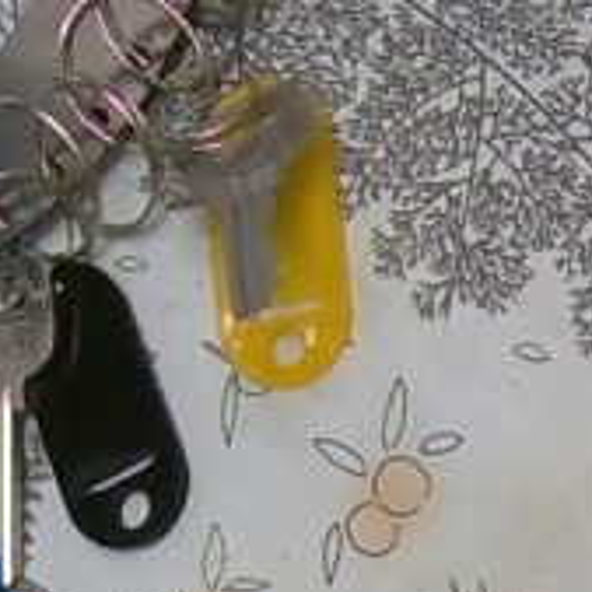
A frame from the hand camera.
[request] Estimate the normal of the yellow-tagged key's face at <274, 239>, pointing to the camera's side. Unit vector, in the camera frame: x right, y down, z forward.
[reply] [-0.44, -0.36, -0.82]
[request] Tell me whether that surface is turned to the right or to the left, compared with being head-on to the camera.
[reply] left
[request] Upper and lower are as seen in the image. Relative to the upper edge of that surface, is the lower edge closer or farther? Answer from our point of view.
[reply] closer
